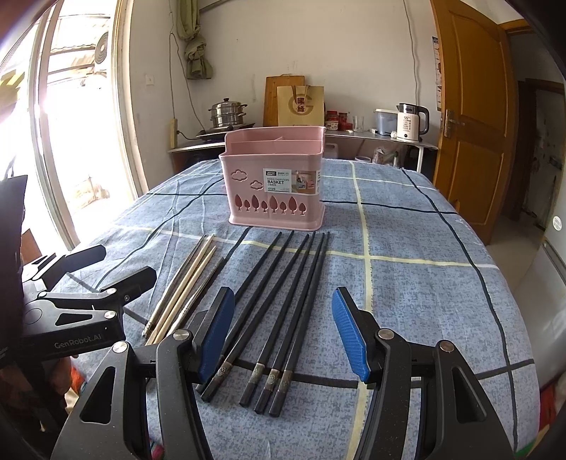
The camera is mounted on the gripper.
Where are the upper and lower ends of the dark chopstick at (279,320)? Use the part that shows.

(314,231) and (242,406)

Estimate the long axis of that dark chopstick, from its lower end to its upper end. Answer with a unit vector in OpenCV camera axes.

[0.31, -0.51, 0.80]

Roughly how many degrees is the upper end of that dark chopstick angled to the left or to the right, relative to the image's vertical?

23 degrees right

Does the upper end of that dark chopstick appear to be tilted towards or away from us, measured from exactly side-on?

Away

